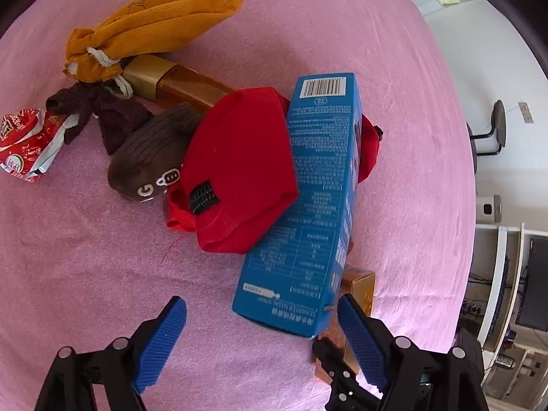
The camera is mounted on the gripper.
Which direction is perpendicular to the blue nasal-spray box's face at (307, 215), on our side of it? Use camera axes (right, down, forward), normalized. (-0.40, -0.39, -0.83)
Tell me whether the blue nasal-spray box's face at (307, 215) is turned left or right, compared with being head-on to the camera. Left.
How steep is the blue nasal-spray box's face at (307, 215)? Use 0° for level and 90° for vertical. 51 degrees.
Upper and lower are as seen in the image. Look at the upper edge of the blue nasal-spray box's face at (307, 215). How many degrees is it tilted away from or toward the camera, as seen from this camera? 21 degrees away from the camera.
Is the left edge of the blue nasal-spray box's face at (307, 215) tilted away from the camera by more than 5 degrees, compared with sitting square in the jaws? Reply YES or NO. YES
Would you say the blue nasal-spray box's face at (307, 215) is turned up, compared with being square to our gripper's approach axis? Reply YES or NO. YES
